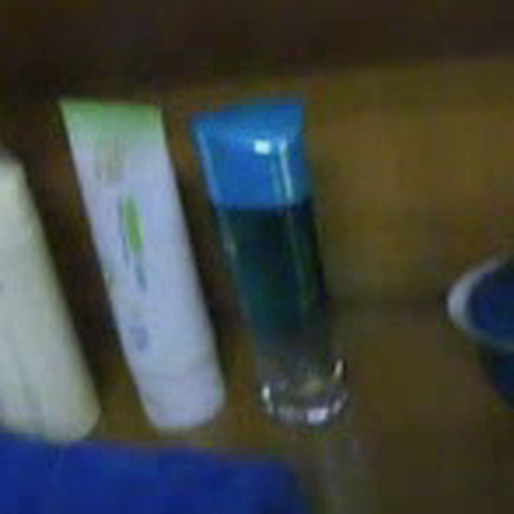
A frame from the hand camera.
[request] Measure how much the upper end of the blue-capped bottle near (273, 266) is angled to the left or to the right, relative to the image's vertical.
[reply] To the left by 12°
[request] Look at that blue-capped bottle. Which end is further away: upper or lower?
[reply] The lower end
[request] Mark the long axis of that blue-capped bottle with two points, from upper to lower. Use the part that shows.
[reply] (239, 103) and (311, 429)
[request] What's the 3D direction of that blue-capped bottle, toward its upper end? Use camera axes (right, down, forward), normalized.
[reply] x=-0.18, y=-0.88, z=-0.44
